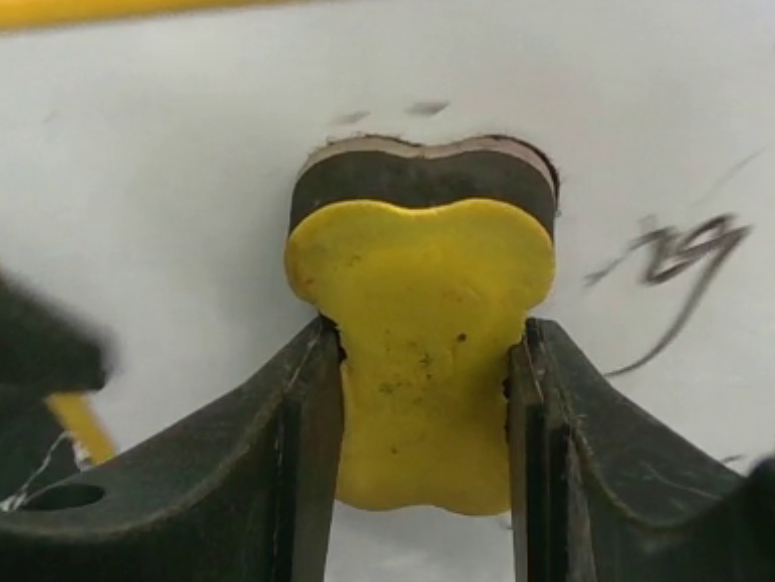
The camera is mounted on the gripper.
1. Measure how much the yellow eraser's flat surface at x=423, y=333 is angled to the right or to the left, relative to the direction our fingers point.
Left by 2°.
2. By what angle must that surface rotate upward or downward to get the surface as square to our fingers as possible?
Turn it down by 17°.
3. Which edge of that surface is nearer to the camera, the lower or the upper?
Upper.
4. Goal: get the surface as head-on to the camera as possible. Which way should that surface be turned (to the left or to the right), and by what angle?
Turn it right by 4°.
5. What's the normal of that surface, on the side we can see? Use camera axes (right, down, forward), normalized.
x=-0.09, y=0.59, z=-0.80
